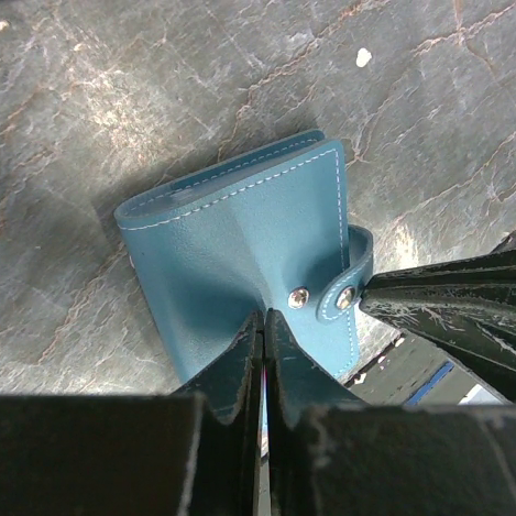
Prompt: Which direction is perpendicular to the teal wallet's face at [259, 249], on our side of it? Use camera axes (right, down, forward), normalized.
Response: x=0.50, y=0.38, z=-0.77

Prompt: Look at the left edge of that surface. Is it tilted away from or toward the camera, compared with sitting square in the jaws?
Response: toward

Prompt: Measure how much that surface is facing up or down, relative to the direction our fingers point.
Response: up by 22 deg

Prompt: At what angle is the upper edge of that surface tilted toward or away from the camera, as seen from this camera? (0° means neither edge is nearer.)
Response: toward by 25 deg

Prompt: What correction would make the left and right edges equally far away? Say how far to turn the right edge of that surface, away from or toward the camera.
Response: turn it toward the camera by 33 deg

